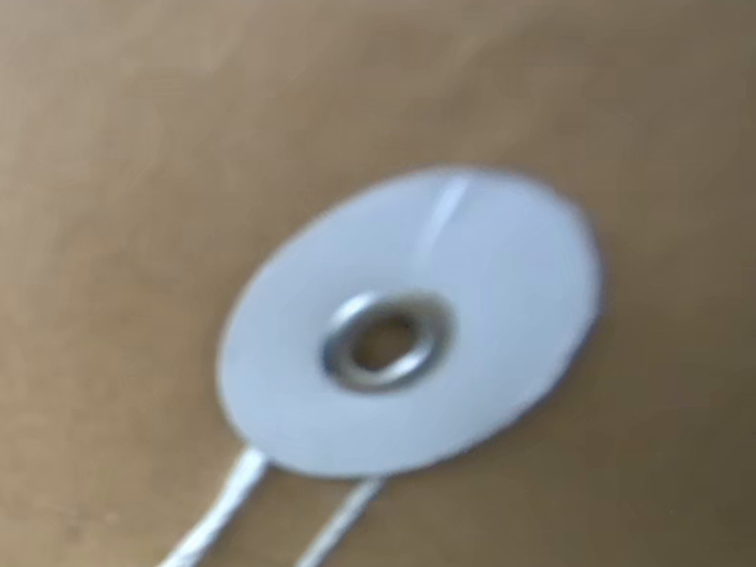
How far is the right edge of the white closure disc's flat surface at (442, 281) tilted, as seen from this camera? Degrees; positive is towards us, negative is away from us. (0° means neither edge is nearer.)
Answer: -18
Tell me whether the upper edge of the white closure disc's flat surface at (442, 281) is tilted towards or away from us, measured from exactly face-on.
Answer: towards
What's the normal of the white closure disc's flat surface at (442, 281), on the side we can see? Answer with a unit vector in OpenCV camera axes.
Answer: x=0.25, y=0.29, z=-0.92
